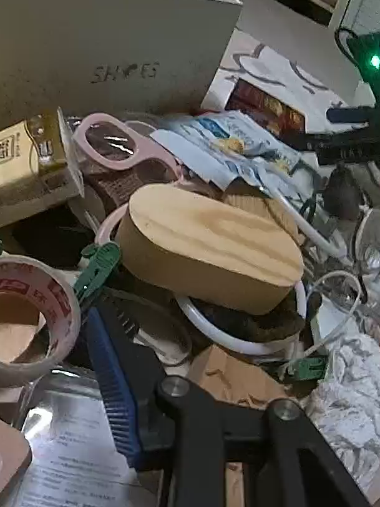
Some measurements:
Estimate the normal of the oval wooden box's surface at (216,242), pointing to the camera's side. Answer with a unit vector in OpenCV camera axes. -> [0.41, -0.61, -0.68]
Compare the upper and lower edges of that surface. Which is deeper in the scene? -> Upper
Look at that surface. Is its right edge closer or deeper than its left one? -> Deeper
